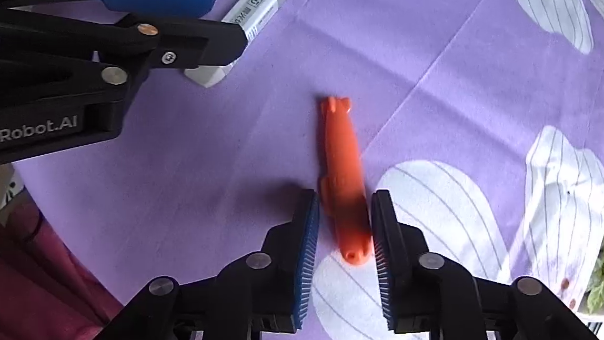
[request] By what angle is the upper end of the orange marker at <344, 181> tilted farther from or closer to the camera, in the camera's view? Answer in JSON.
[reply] {"direction": "farther", "degrees": 9}
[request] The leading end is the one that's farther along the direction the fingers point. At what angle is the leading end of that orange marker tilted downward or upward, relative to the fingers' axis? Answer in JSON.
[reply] {"direction": "up", "degrees": 55}
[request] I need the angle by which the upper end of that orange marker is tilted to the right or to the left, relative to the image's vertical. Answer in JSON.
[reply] {"direction": "left", "degrees": 8}
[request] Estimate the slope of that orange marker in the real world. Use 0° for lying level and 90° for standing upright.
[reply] 2°.
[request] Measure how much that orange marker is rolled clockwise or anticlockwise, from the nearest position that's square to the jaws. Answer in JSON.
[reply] {"direction": "anticlockwise", "degrees": 10}
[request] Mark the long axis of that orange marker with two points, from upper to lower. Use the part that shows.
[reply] <332, 96> and <357, 265>
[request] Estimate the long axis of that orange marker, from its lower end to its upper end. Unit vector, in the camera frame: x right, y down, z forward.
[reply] (-0.11, -0.97, 0.20)
